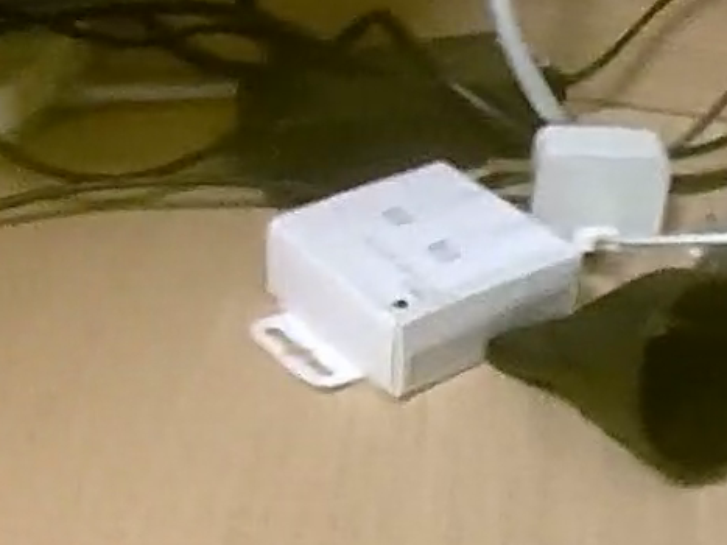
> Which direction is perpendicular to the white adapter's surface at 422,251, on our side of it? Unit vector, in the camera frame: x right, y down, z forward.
x=-0.01, y=-0.84, z=-0.54
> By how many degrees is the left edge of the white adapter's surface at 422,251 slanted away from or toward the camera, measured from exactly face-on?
Toward the camera by 3 degrees.
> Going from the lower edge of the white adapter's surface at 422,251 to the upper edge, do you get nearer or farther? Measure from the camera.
Farther.
